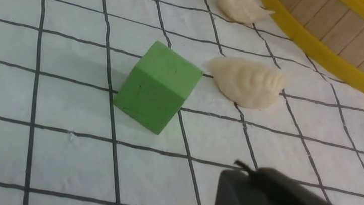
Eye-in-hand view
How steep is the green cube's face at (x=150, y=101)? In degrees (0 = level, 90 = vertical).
89°

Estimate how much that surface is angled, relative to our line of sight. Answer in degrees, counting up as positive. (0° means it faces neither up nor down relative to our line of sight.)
-34

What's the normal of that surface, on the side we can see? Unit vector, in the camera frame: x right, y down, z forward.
(-0.31, 0.52, -0.79)

